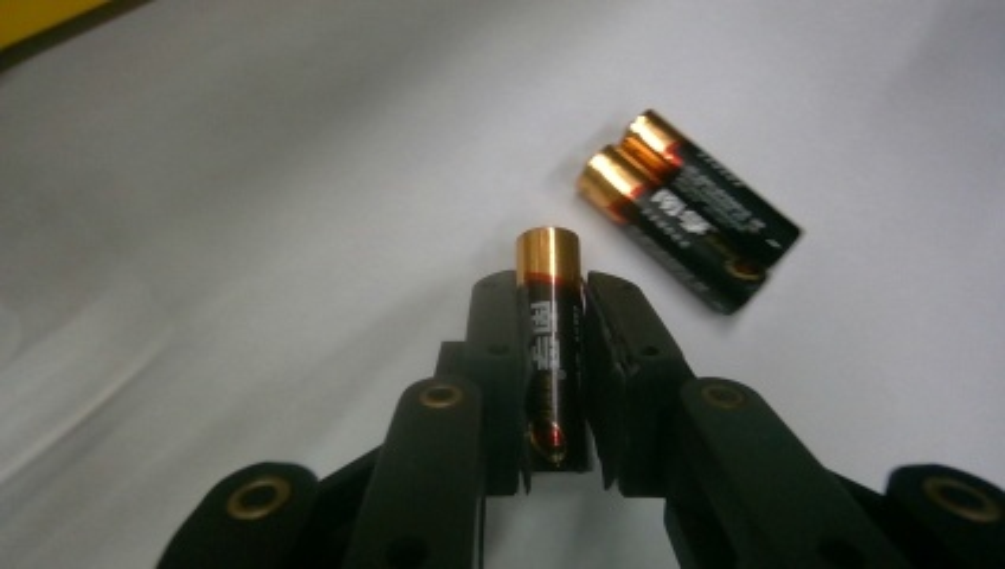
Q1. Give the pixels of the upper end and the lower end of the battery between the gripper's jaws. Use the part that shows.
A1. (546, 228) and (558, 471)

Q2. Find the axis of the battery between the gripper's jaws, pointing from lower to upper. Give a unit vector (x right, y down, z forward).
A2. (-0.02, -0.96, 0.29)

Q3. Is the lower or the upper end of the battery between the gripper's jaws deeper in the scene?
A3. upper

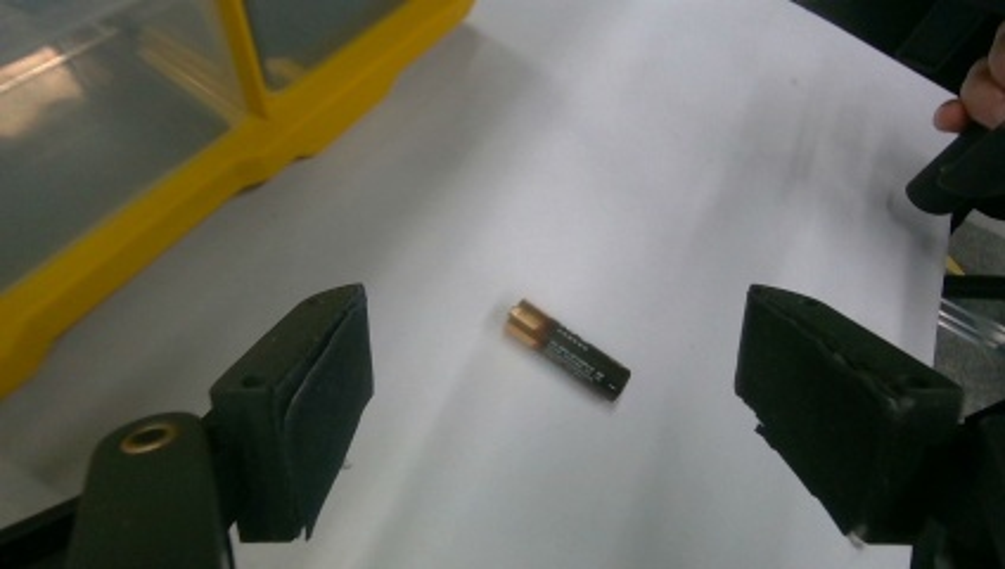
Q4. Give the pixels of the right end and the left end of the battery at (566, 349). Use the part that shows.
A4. (624, 387) and (510, 312)

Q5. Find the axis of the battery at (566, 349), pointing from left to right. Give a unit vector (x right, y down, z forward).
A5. (0.83, 0.54, -0.13)

